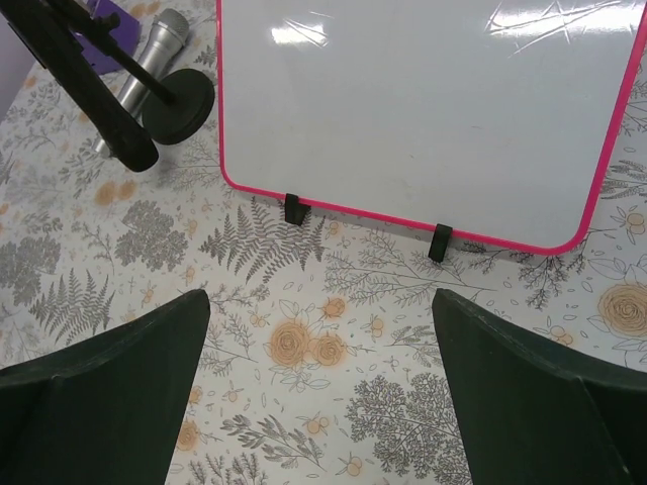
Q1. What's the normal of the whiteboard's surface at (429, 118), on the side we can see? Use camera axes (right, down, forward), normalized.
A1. (-0.51, 0.26, -0.82)

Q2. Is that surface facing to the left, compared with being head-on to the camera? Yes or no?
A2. yes

